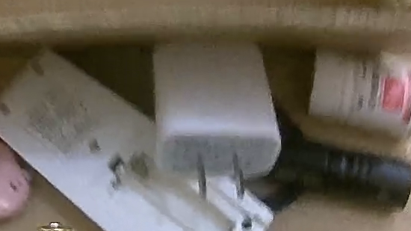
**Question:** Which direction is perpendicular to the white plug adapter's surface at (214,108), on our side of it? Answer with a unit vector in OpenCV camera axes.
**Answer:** [0.04, -0.51, -0.86]

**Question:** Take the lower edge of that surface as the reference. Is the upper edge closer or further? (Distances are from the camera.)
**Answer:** Further.

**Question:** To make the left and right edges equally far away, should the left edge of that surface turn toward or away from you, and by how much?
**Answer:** Turn it away from me by 4 degrees.

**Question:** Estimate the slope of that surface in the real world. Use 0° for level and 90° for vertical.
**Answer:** 13 degrees.

